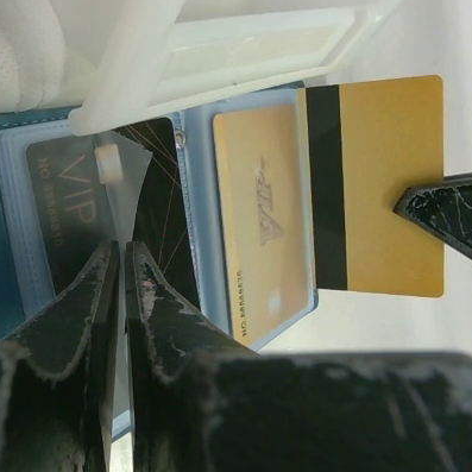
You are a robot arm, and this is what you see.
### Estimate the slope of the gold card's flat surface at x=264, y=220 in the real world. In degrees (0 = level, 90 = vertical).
2°

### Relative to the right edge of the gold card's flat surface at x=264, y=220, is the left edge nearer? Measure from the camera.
Yes

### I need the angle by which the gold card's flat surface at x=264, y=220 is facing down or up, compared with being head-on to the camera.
9° down

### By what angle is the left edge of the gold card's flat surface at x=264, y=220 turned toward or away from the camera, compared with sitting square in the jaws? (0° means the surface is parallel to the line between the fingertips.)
37° toward

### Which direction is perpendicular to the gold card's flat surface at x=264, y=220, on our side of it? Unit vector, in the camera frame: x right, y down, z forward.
[0.75, 0.12, -0.65]

